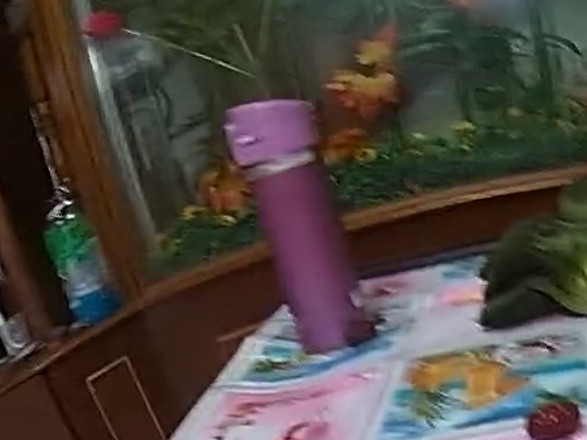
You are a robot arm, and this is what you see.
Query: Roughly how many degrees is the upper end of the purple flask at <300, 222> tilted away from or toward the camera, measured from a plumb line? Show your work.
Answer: Ends: upper <262, 96>; lower <342, 350>
Axis, lower to upper (right, down, forward): (-0.33, -0.94, -0.11)
Up: (-0.31, -0.95, -0.10)
Result: 0°
